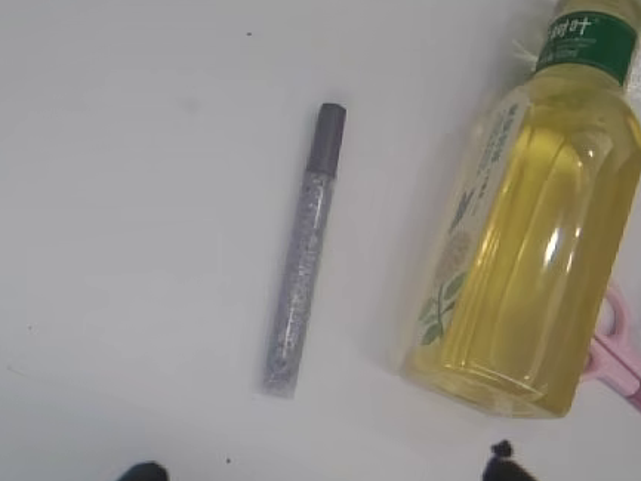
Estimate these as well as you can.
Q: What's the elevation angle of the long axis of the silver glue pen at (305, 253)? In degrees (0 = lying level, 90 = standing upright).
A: 0°
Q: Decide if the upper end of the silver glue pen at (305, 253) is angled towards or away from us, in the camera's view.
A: away
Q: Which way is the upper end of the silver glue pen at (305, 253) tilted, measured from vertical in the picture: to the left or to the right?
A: right
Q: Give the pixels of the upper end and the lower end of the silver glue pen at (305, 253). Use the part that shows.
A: (334, 104) and (276, 395)
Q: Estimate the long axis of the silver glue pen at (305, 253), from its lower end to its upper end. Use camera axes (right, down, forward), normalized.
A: (0.19, -0.94, 0.28)
